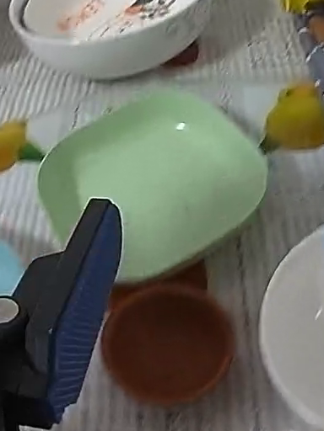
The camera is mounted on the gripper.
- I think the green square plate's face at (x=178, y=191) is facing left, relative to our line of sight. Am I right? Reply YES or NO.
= YES
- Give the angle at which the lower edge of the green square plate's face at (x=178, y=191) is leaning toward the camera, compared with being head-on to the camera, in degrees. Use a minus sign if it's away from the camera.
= 38
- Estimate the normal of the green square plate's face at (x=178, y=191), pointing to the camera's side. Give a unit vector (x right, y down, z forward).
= (-0.17, -0.58, -0.80)
